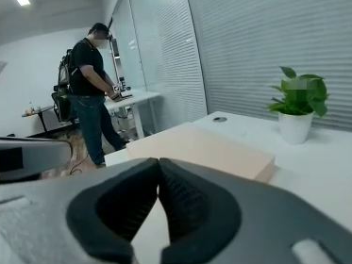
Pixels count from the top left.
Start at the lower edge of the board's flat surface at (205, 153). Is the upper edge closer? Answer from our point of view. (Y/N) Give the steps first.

Normal (right, down, forward): [-0.14, -0.89, -0.42]
Result: N

